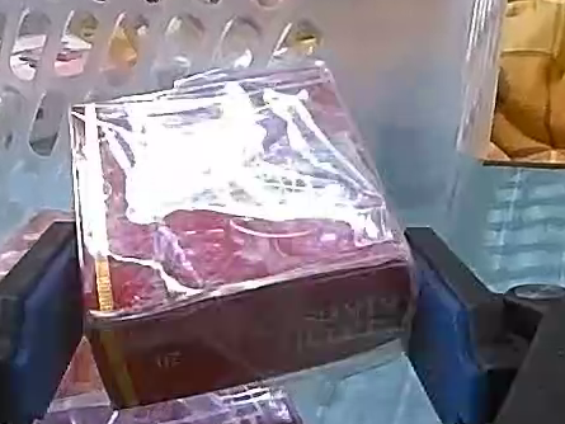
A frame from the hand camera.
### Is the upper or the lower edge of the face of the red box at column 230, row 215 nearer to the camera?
The lower edge.

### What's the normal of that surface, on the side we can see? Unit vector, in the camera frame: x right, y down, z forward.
x=-0.07, y=-0.78, z=-0.62

